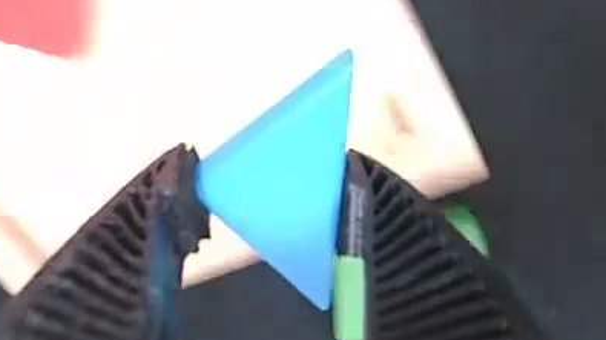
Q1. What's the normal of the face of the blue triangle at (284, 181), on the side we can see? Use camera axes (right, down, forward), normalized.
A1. (0.04, 0.54, -0.84)

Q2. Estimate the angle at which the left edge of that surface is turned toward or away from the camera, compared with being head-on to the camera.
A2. 1° toward

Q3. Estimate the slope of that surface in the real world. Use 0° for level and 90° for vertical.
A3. 3°

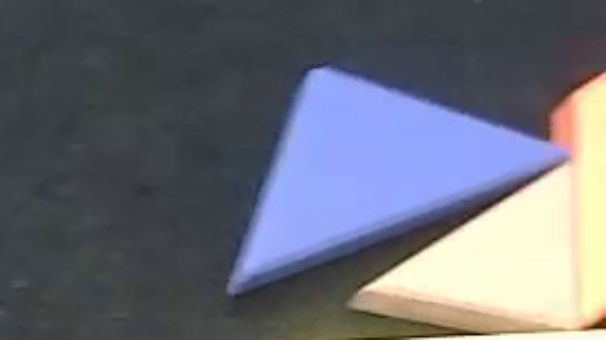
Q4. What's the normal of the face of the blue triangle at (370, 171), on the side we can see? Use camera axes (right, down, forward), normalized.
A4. (0.37, -0.46, -0.81)

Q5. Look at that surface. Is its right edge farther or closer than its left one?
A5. Farther

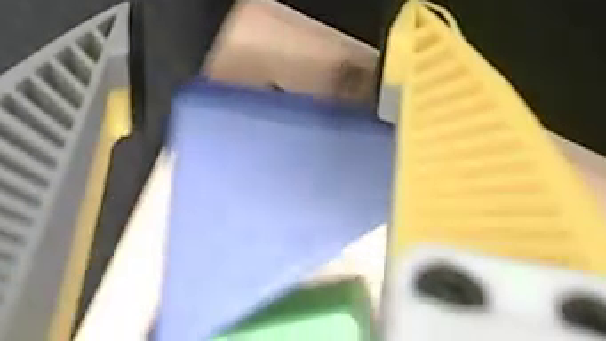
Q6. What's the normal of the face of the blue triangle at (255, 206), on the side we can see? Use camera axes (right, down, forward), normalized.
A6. (-0.06, 0.49, -0.87)

